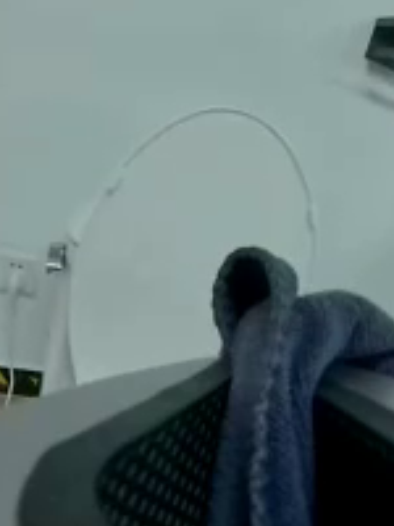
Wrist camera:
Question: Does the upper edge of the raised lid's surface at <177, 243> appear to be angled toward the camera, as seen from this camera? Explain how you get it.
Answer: Normal (right, down, forward): [0.25, 0.30, -0.92]
Result: Yes

